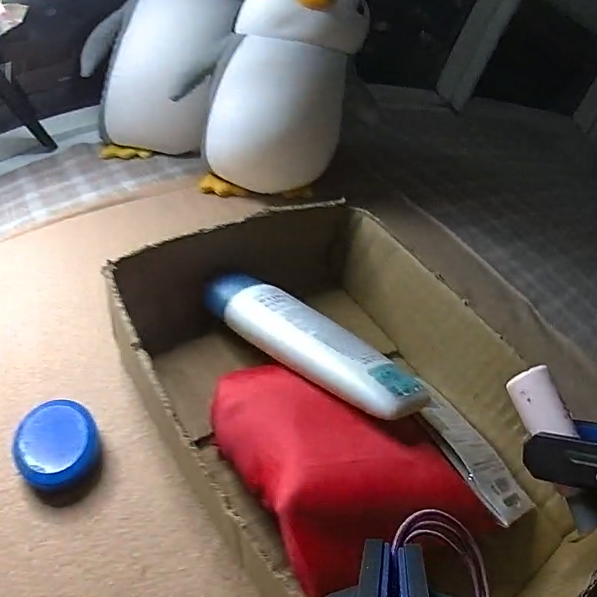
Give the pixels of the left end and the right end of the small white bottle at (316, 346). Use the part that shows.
(211, 281) and (422, 413)

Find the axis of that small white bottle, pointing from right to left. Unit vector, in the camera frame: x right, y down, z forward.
(-0.71, -0.41, 0.58)

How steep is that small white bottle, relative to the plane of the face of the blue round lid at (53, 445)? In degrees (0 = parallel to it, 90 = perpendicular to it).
13 deg

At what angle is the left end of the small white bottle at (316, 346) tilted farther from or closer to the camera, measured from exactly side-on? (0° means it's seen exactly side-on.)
farther by 33 deg

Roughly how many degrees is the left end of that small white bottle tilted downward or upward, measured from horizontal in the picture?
up by 32 deg

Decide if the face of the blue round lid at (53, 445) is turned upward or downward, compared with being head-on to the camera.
up

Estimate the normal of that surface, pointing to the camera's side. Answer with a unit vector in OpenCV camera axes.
(0.17, -0.71, -0.68)

